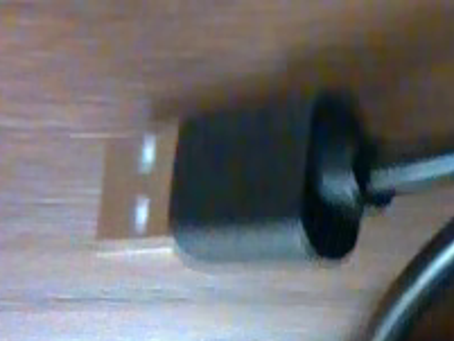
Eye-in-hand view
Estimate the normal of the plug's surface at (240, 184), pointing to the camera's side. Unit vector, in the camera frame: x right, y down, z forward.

(-0.63, -0.26, -0.73)

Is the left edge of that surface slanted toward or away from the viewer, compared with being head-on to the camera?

away

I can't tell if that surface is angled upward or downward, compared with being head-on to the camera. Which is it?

up

